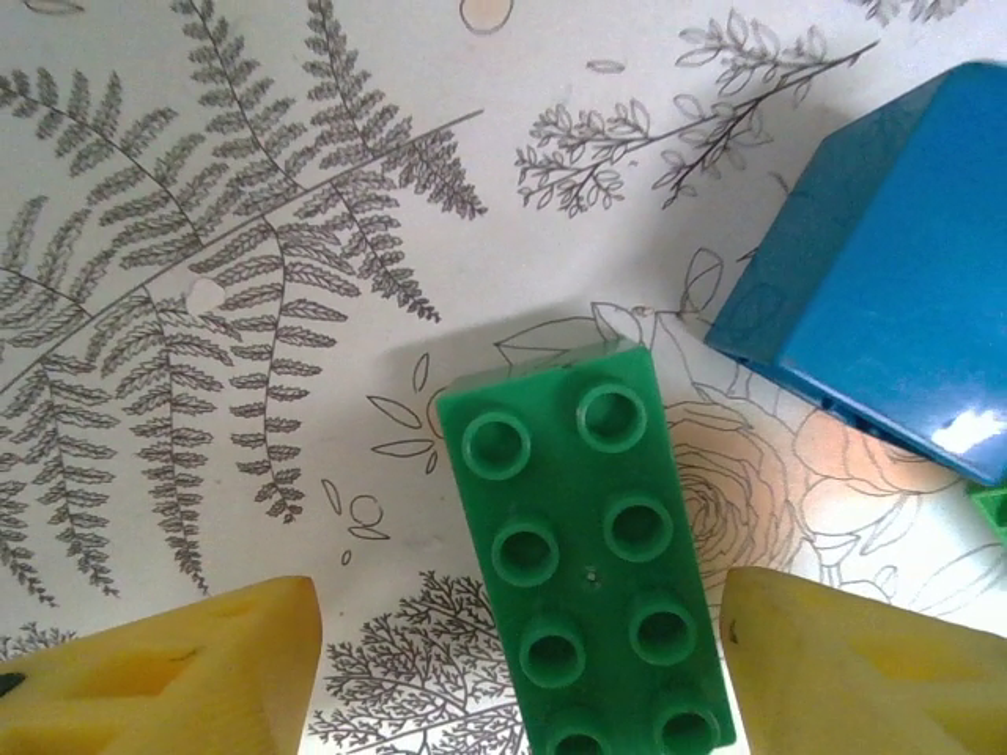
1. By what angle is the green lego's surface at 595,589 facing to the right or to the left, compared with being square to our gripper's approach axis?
Left by 2°
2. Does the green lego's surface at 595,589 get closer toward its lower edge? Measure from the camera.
No
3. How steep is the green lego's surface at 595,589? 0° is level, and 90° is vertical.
1°
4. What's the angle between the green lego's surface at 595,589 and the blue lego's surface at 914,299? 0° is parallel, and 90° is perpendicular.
2°
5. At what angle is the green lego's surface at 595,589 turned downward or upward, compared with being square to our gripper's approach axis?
Up by 20°
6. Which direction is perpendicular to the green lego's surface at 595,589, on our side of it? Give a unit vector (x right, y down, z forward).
[-0.06, 0.11, -0.99]
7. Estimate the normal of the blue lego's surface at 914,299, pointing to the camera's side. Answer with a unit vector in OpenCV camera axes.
[-0.08, 0.13, -0.99]
